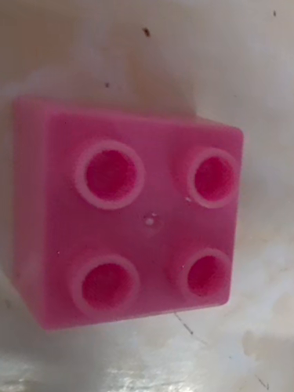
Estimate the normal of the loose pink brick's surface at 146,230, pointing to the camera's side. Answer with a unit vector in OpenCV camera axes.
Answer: (0.36, 0.20, -0.91)
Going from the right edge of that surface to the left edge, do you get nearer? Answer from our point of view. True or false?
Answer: True
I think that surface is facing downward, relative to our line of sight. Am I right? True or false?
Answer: True
